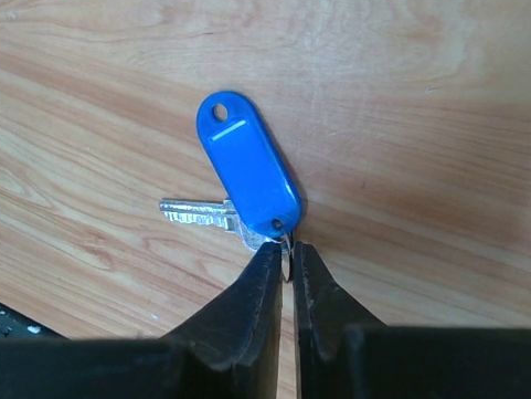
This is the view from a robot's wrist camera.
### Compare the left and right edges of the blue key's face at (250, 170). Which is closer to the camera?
right

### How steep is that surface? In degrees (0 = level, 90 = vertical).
10 degrees

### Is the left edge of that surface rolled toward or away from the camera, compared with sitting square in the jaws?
away

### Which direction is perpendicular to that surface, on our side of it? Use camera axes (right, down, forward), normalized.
x=-0.34, y=0.24, z=-0.91

